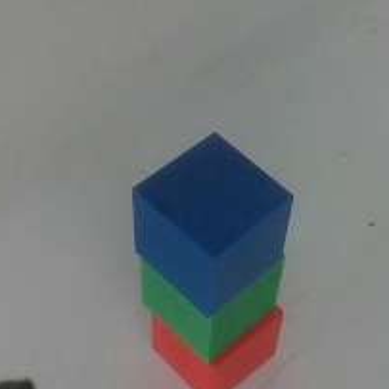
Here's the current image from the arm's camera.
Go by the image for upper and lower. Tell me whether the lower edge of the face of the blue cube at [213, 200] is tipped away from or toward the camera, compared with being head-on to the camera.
Toward
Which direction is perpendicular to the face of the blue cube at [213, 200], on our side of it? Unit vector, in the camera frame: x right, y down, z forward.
x=-0.01, y=-0.56, z=-0.83
